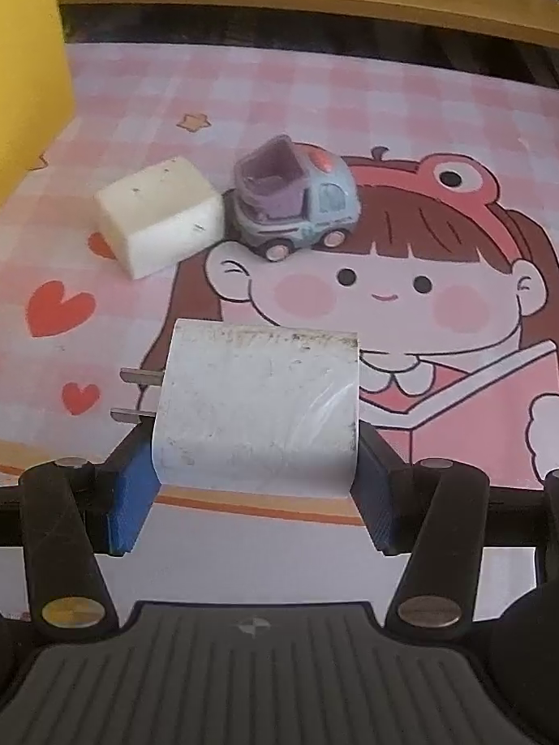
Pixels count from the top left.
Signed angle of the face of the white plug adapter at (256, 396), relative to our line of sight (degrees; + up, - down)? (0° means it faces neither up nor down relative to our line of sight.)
24
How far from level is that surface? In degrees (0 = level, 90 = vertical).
6 deg
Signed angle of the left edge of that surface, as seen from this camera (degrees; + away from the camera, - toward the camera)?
0
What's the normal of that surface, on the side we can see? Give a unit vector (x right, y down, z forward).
x=0.03, y=-0.44, z=-0.90
